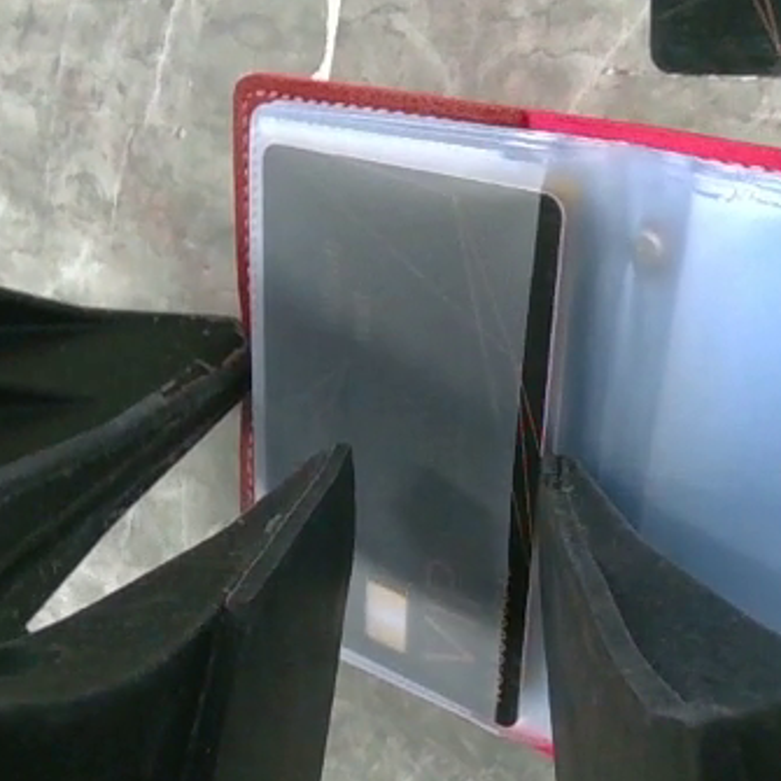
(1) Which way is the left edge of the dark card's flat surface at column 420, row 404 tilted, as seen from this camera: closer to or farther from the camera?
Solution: farther
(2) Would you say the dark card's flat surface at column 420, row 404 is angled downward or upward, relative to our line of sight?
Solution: down
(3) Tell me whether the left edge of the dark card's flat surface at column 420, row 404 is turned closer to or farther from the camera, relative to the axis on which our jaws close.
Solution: farther
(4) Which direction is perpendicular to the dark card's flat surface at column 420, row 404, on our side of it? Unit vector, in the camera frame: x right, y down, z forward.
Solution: (-0.61, 0.30, -0.74)
